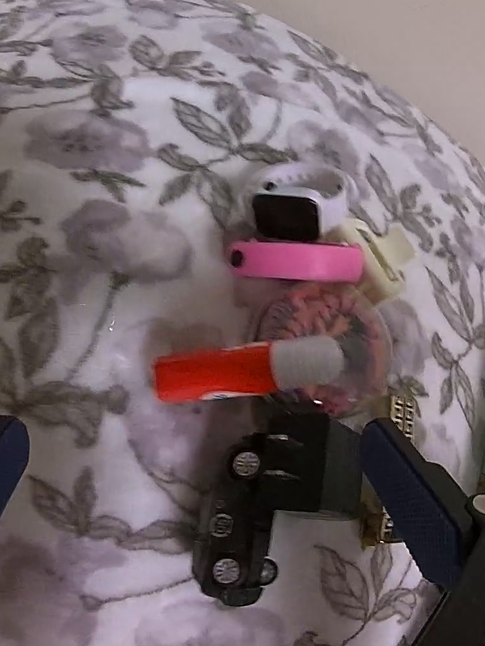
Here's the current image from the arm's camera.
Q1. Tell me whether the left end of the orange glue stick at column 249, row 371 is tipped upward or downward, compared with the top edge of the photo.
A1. downward

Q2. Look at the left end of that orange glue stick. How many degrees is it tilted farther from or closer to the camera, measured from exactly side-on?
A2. 13° farther from the camera

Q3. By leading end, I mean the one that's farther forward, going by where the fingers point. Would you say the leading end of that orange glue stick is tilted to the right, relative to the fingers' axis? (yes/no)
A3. no

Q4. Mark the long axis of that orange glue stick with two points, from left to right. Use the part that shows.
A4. column 154, row 384 and column 343, row 355

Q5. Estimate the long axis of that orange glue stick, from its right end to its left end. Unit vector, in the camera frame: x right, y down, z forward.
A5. x=-0.96, y=0.18, z=0.21

